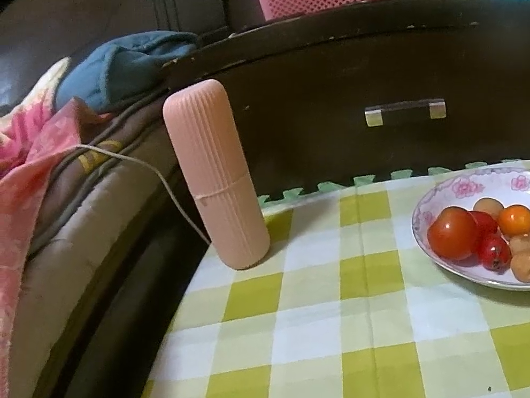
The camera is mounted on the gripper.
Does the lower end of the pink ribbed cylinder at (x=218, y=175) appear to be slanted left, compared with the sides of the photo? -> No.
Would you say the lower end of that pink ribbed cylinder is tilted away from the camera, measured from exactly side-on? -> Yes.
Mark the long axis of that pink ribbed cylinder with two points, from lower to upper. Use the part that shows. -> (x=250, y=266) and (x=192, y=85)
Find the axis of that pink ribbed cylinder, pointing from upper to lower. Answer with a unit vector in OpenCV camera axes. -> x=0.28, y=0.87, z=0.41
